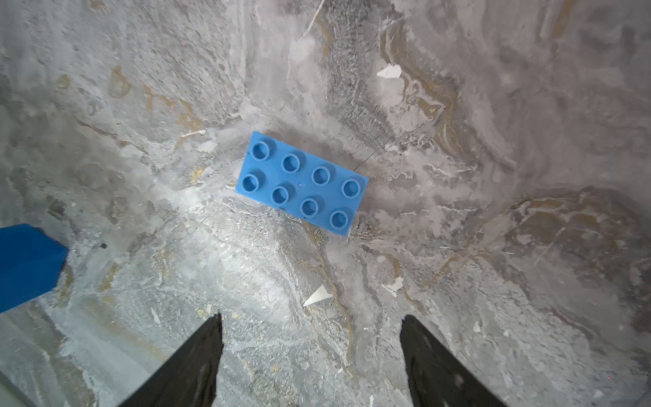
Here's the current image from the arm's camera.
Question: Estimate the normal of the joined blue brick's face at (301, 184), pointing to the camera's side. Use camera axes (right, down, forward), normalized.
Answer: x=0.02, y=0.15, z=-0.99

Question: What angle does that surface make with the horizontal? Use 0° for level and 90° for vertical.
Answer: 1 deg

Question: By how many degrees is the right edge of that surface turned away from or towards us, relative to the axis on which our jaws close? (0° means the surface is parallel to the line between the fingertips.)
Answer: 1 deg towards us

